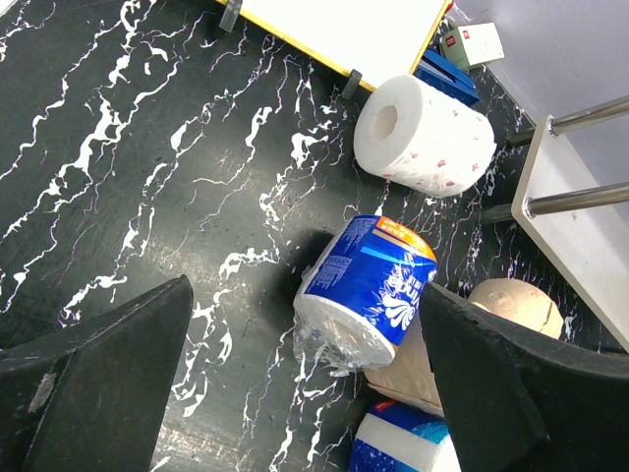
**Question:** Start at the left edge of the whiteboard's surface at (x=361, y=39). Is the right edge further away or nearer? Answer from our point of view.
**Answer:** further away

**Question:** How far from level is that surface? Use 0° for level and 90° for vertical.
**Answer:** 30°

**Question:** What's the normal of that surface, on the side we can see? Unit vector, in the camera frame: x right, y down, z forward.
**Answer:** [0.41, 0.39, -0.82]

